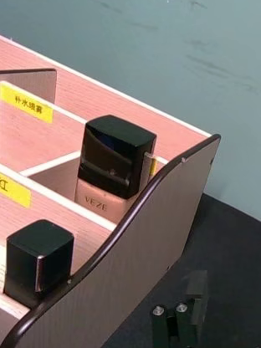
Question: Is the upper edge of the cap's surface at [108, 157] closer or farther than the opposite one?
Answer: closer

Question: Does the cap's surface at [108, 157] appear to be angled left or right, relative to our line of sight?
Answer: left

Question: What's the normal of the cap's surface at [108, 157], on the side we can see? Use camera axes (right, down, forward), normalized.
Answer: (-0.49, 0.37, -0.79)

